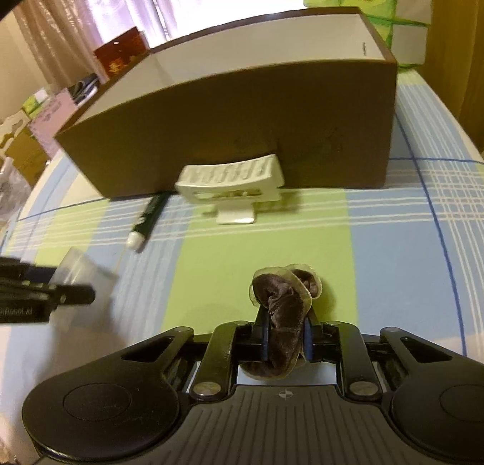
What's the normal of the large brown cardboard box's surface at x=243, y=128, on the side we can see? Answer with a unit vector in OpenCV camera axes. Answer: [-0.21, 0.85, -0.49]
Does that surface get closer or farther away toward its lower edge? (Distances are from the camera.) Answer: farther away
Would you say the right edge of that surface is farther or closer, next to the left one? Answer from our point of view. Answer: closer
